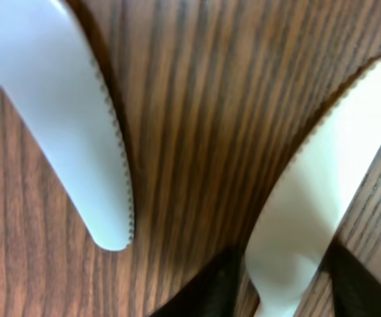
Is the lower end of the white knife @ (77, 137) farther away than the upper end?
yes
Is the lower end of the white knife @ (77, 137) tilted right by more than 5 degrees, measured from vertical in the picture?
yes
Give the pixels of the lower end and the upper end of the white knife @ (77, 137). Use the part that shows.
(122, 248) and (20, 0)
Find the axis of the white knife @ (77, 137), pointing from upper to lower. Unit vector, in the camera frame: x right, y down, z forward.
(0.21, 0.91, 0.36)
